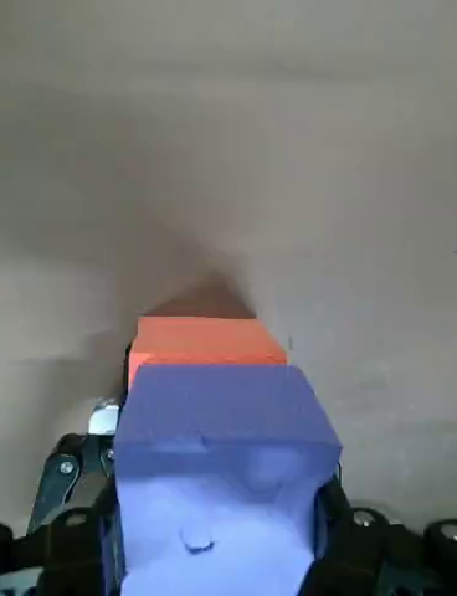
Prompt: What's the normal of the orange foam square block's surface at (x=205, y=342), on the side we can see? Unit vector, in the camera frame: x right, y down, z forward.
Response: x=0.06, y=-0.98, z=-0.20

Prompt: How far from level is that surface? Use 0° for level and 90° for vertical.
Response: 89 deg

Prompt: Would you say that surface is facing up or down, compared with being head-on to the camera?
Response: up

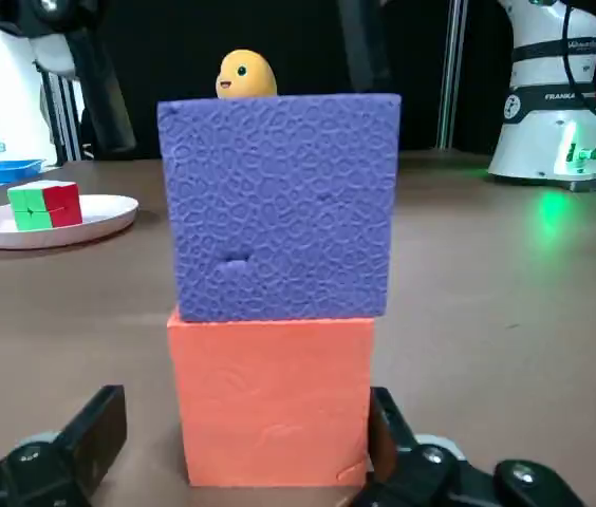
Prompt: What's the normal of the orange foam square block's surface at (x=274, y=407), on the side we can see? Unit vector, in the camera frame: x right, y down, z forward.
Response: x=0.07, y=0.34, z=-0.94

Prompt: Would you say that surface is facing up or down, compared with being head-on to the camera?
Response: down

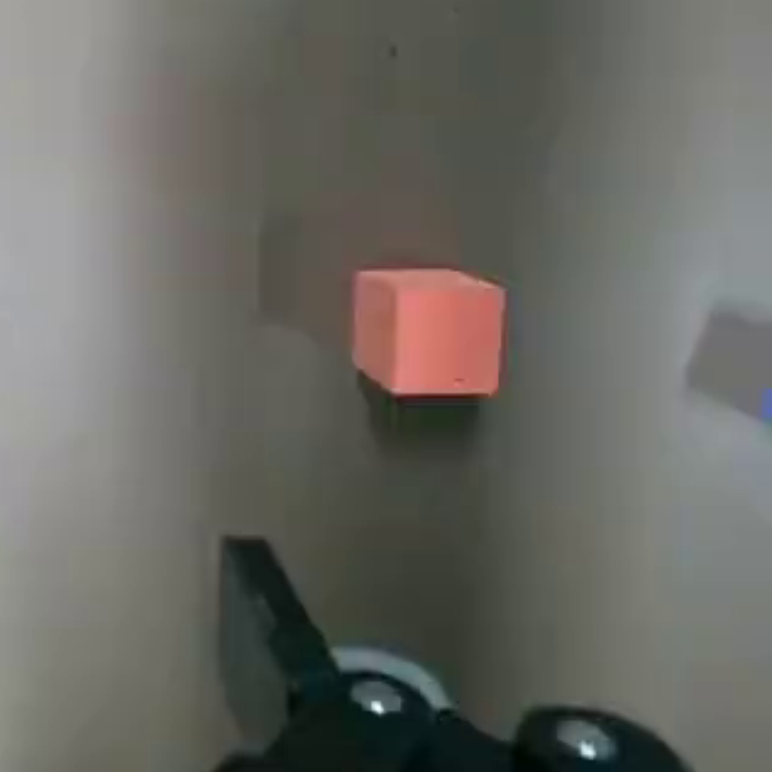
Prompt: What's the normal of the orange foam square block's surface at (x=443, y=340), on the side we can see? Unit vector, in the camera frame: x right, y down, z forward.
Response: x=0.37, y=0.31, z=-0.88

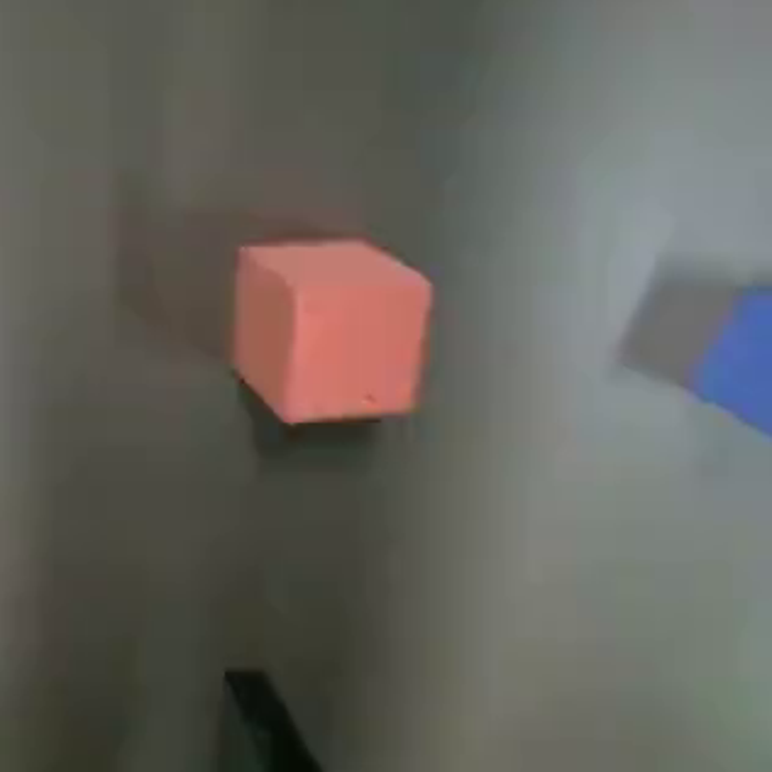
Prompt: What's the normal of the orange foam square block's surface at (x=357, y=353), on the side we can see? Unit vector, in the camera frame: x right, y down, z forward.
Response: x=0.45, y=0.42, z=-0.79

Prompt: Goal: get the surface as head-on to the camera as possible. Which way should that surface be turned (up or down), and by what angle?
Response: turn it up by 26 deg

